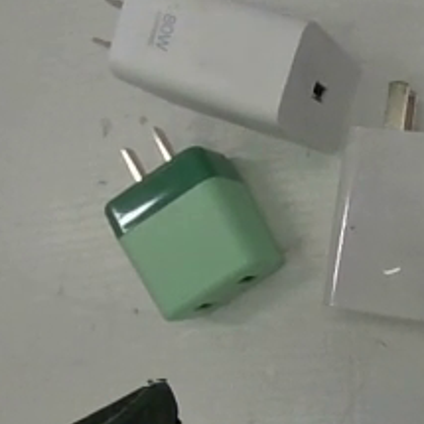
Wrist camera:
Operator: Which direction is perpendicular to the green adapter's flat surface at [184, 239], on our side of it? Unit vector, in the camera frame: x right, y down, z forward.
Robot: (-0.42, -0.05, -0.91)
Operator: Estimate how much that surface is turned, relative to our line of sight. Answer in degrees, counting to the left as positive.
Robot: 27
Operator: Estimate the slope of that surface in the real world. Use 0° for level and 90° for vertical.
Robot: 2°.
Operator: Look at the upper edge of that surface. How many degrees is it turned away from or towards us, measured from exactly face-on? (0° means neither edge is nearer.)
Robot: Away by 1°.
